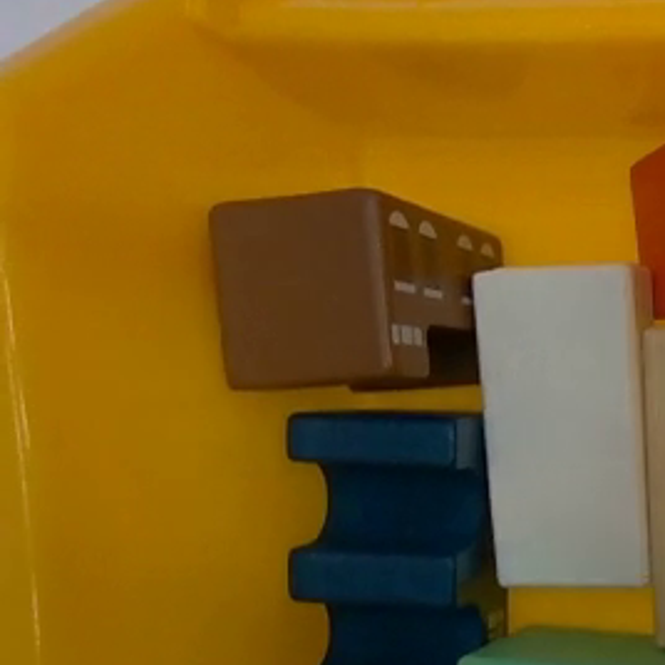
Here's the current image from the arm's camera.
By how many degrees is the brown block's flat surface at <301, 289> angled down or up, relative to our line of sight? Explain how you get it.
Normal (right, down, forward): x=-0.63, y=0.10, z=-0.77
Result: 5° down
